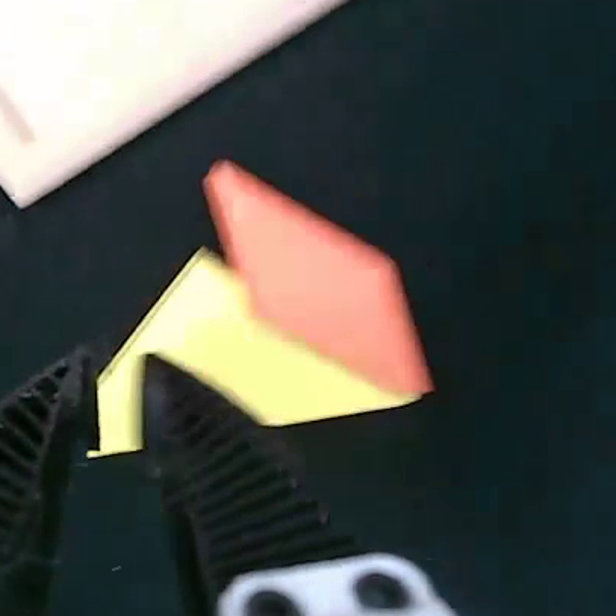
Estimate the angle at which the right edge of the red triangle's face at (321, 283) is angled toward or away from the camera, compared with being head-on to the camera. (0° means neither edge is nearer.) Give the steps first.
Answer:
Normal (right, down, forward): (0.30, 0.36, -0.88)
Result: 19° away from the camera
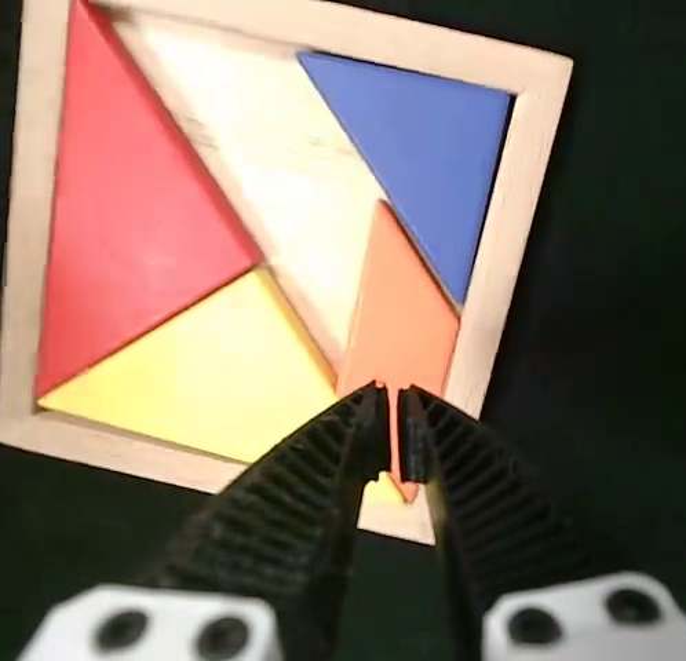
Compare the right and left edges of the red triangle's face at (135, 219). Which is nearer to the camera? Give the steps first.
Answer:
Normal (right, down, forward): (-0.19, 0.23, -0.95)
Result: The right edge
